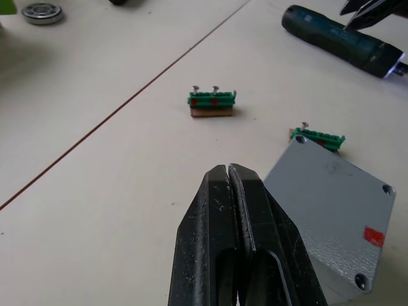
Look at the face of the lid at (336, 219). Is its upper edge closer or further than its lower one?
further
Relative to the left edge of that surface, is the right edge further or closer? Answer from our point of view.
further
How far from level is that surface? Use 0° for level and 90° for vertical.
1°
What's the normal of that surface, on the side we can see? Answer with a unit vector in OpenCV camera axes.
x=0.11, y=-0.61, z=-0.79
